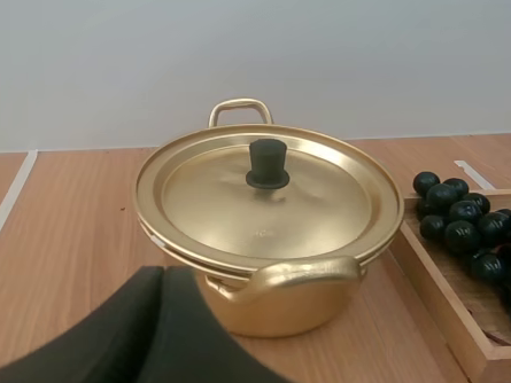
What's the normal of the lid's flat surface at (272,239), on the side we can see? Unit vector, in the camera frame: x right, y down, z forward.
[0.05, -0.85, -0.53]
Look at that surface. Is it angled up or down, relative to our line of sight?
up
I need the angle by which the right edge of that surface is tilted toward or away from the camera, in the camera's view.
away by 7 degrees
